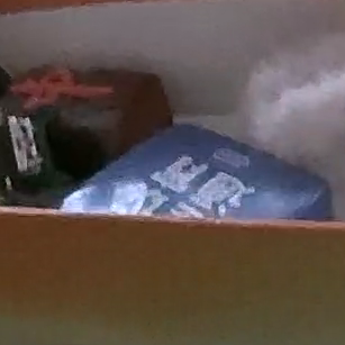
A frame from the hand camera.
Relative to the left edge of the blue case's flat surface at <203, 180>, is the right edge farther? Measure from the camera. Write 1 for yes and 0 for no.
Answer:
0
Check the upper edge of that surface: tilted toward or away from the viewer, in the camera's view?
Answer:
Away from the viewer
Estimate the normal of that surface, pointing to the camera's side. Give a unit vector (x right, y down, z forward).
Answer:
[-0.17, -0.80, -0.58]
